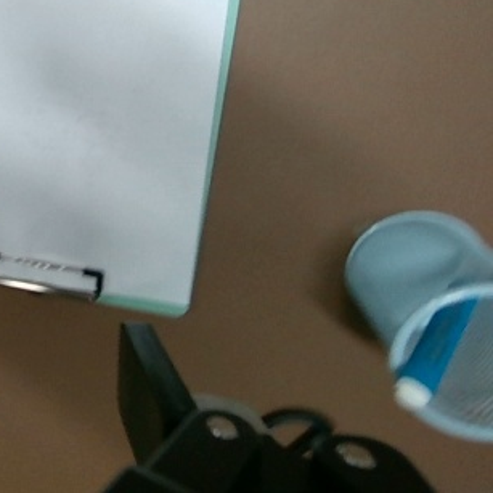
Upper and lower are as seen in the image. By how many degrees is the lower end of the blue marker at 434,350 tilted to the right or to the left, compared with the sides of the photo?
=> 30° to the left
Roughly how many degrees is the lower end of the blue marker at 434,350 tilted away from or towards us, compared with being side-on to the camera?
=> 44° towards us
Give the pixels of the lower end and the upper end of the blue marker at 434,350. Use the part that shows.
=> 402,406 and 467,295
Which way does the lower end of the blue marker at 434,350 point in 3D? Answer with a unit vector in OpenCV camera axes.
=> [-0.50, 0.54, -0.67]
